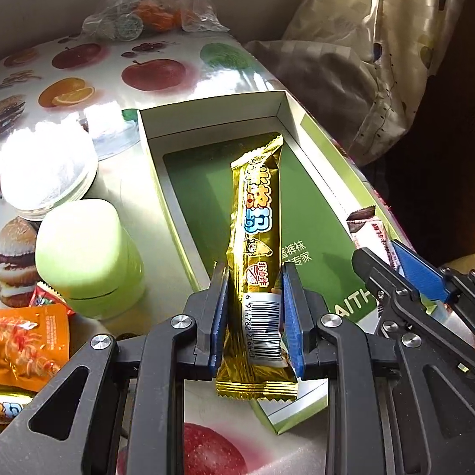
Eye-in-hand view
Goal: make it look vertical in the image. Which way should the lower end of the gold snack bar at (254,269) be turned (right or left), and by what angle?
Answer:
turn it 1 deg right
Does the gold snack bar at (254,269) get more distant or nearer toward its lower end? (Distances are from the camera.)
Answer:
nearer
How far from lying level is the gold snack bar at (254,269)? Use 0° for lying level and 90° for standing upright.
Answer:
5 deg
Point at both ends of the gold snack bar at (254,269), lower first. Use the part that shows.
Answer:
(253,400) and (255,135)
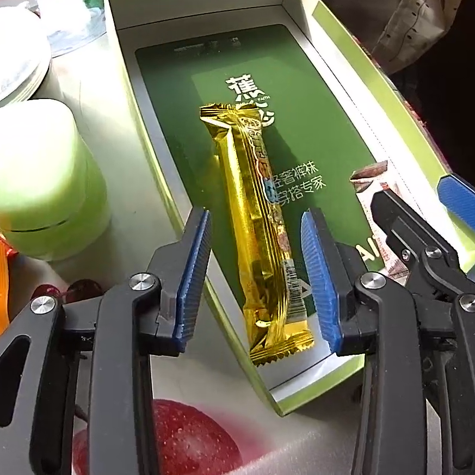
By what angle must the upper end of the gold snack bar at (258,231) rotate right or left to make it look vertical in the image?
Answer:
turn it 11 deg right
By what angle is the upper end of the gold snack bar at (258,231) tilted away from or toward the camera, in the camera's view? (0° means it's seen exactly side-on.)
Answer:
12 deg away from the camera
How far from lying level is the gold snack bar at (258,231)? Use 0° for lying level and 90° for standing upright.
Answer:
1 deg
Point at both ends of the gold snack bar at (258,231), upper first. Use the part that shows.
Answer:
(233,99) and (285,361)
